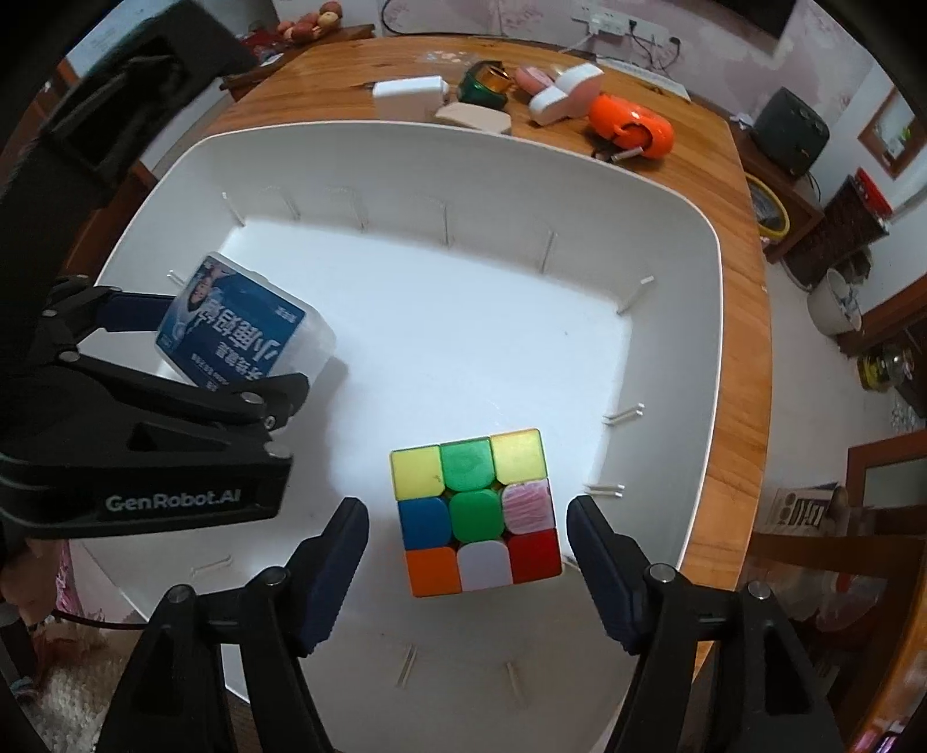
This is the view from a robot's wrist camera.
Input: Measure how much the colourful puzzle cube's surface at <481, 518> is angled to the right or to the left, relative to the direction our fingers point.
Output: 1 degree to the left
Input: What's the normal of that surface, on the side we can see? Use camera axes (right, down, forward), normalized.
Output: (-0.03, -0.31, -0.95)
